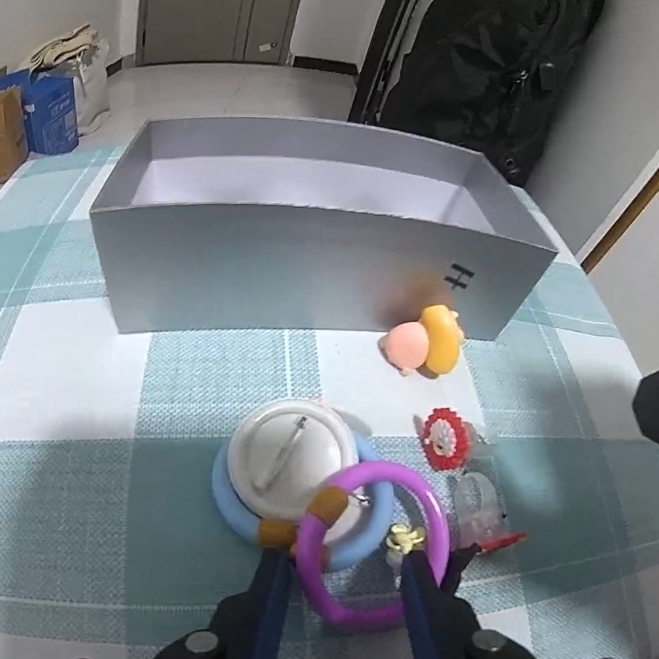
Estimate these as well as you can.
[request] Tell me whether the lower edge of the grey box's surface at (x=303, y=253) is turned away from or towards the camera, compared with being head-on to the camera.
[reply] Away from the camera.
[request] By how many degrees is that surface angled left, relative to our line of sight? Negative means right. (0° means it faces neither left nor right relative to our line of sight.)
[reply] -6
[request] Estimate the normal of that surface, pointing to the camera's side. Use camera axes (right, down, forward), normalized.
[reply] [0.13, 0.75, -0.65]
